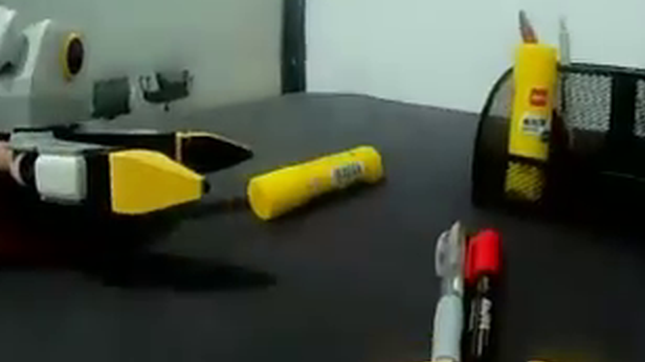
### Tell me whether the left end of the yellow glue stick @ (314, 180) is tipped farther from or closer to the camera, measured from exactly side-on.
Closer to the camera.

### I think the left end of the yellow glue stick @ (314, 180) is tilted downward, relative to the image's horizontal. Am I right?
Yes.

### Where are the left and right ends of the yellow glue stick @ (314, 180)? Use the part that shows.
(249, 202) and (380, 157)

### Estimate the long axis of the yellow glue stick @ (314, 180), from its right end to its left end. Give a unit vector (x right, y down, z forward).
x=-0.77, y=0.26, z=-0.58

